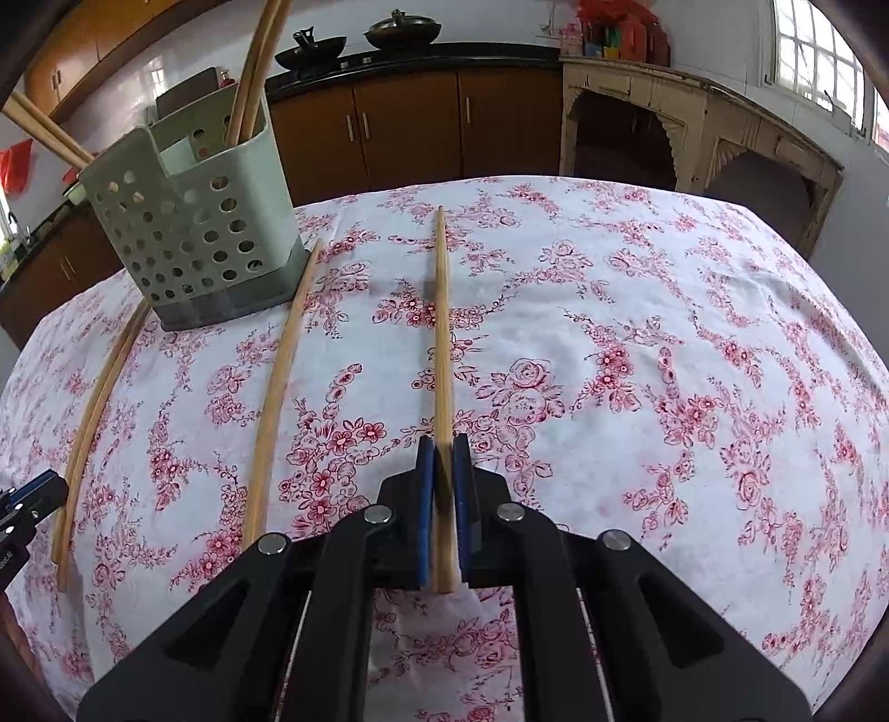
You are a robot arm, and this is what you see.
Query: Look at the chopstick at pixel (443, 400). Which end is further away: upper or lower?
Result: Upper.
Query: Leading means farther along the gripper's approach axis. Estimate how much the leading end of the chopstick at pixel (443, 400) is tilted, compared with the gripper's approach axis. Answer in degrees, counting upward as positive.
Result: 34
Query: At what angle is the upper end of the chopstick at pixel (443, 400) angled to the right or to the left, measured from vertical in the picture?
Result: 1° left.
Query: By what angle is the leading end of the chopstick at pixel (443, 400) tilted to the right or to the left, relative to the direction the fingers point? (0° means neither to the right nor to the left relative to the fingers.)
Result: 1° left.
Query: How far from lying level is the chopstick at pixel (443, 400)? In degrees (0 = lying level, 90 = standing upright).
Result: 1°.
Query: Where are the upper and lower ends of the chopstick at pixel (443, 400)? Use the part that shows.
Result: (441, 206) and (446, 592)
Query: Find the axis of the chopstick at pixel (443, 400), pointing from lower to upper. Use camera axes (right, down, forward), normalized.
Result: [-0.01, -0.76, 0.66]
